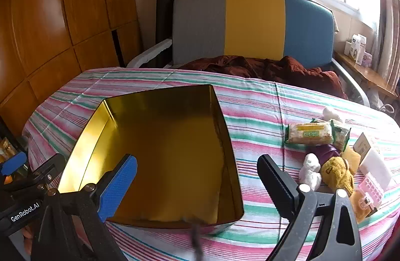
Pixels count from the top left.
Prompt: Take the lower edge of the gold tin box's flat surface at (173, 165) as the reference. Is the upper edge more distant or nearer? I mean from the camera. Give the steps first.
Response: Normal (right, down, forward): (-0.06, -0.68, -0.73)
Result: More distant.

